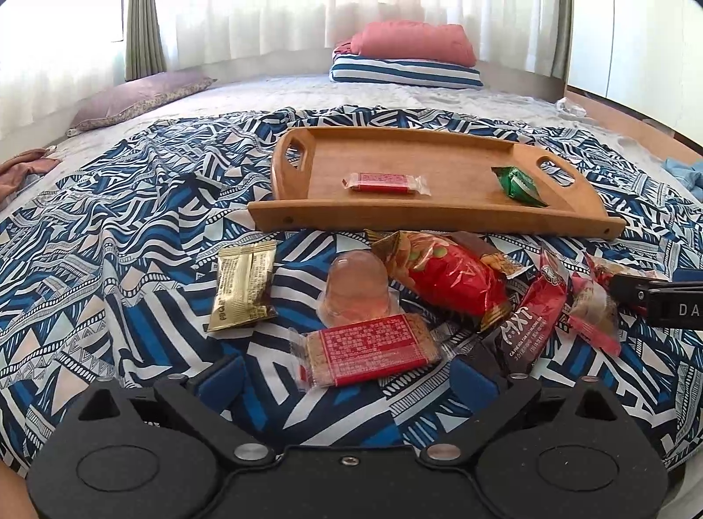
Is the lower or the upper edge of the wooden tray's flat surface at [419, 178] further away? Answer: upper
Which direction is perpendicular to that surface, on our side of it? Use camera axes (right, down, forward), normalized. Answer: [0.02, -0.81, -0.58]
